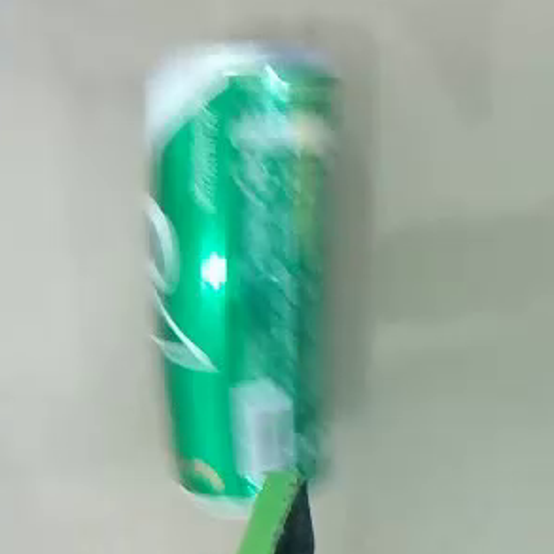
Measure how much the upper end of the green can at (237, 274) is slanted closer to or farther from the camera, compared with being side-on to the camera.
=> closer to the camera by 15 degrees
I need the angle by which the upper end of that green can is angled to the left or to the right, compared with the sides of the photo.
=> 0 degrees
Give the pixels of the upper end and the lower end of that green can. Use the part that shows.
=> (246, 43) and (248, 505)
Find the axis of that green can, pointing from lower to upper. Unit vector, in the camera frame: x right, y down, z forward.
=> [0.00, -0.97, -0.23]
